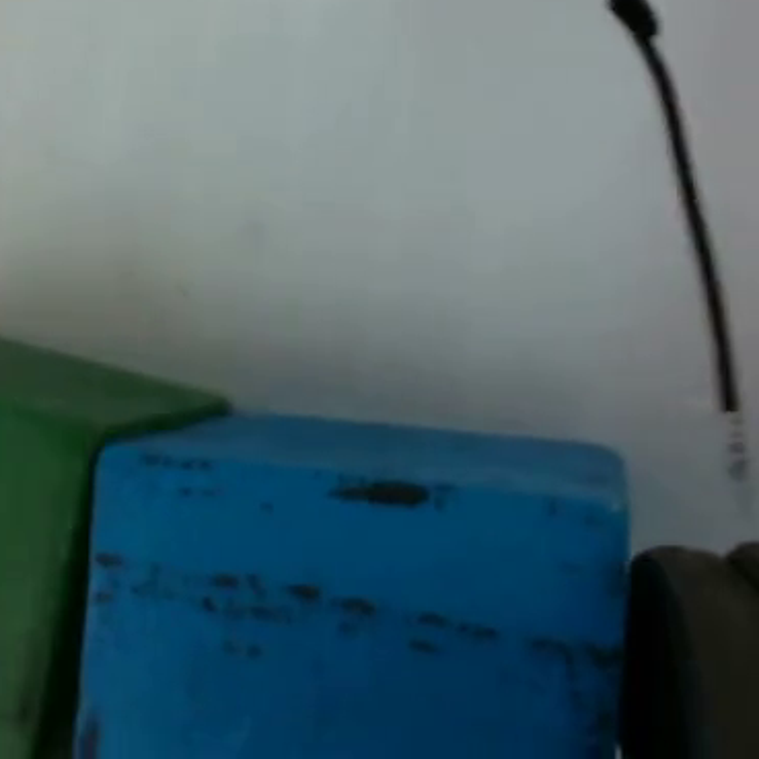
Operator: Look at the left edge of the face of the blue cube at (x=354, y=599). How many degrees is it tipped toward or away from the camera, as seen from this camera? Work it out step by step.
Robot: Normal (right, down, forward): [-0.22, -0.03, -0.98]
Result: 14 degrees away from the camera
